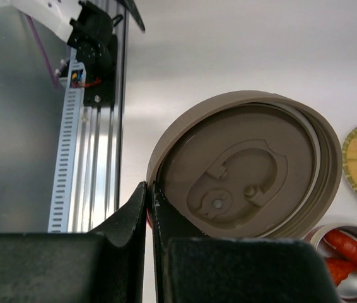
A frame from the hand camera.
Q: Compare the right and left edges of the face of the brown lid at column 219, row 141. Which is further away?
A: The right edge
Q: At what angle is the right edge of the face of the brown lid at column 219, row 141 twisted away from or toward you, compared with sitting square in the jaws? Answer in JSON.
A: {"direction": "away", "degrees": 5}
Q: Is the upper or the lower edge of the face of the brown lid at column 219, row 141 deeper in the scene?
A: The lower edge
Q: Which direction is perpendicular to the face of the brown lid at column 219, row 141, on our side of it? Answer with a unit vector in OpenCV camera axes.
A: (0.18, 0.44, -0.88)
